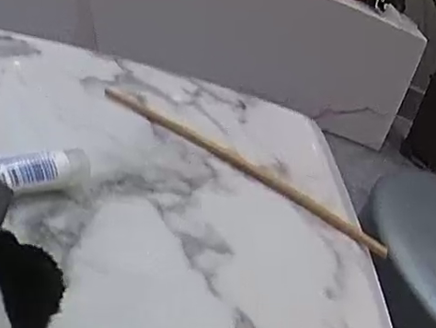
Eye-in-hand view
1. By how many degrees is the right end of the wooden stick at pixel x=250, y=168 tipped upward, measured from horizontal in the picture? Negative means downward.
-30
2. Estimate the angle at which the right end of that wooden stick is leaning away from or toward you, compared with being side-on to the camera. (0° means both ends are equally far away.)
toward by 4 degrees
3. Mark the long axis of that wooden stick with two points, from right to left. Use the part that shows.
x=387, y=256 and x=105, y=91
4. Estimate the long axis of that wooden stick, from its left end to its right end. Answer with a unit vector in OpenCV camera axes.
(0.88, 0.46, -0.11)
